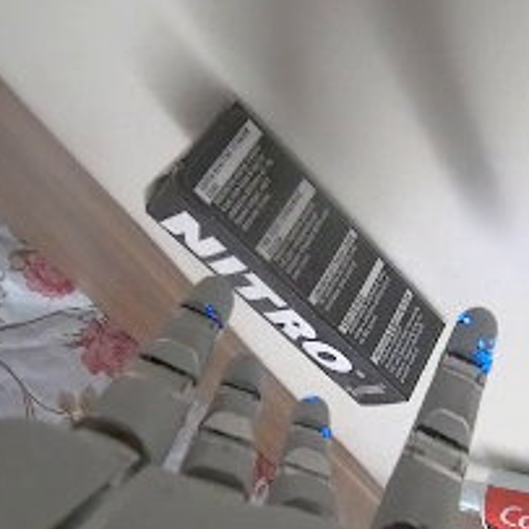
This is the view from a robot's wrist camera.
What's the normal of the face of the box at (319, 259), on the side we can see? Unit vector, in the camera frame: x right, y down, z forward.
(0.41, -0.22, -0.88)
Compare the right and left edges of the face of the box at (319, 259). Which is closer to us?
Left.
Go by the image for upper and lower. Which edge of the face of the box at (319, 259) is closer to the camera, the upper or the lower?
Lower.
